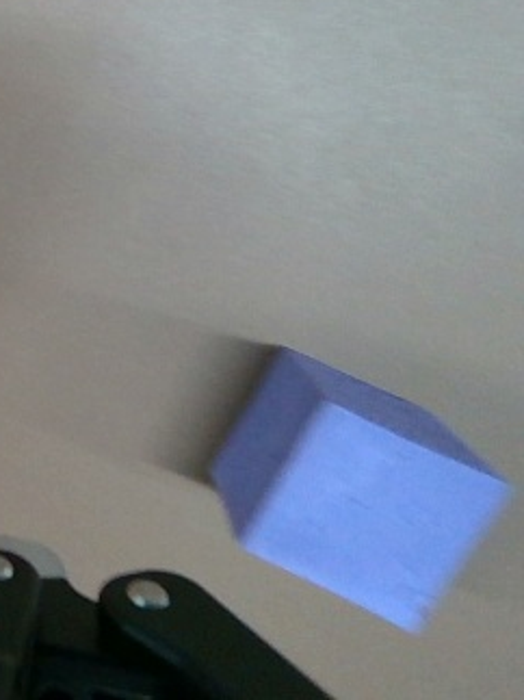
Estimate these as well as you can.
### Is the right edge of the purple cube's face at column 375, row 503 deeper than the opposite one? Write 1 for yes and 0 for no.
1

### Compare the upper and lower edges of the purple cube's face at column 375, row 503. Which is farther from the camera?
The lower edge

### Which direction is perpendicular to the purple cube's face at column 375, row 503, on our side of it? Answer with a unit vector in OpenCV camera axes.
[0.18, 0.32, -0.93]

